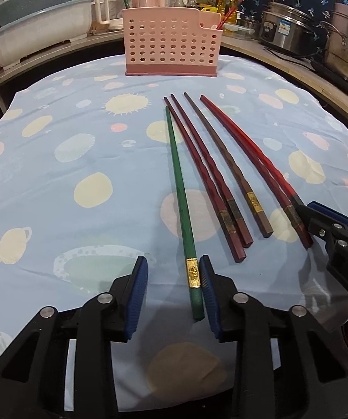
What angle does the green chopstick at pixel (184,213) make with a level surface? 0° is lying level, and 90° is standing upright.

2 degrees.

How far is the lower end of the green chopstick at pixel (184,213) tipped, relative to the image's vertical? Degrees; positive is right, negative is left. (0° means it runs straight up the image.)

9

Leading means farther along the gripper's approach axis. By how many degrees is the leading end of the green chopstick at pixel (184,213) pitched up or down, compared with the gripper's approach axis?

Up by 40 degrees.

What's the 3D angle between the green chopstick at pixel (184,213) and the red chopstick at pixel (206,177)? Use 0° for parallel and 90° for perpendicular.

8 degrees.

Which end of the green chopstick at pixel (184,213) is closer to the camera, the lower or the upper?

Lower.

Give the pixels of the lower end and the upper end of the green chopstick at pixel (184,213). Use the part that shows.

(199,320) and (166,106)

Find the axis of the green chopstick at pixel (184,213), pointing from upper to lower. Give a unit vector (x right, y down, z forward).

(0.10, 0.82, -0.56)

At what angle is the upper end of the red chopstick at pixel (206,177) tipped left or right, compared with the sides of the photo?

Left by 25 degrees.

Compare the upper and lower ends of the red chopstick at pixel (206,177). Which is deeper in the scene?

Upper.

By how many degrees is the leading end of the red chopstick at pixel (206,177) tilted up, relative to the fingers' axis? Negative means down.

41

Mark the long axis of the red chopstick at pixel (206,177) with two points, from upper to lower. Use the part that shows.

(165,97) and (241,261)

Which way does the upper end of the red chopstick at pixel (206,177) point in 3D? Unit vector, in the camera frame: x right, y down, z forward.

(-0.24, -0.81, 0.54)

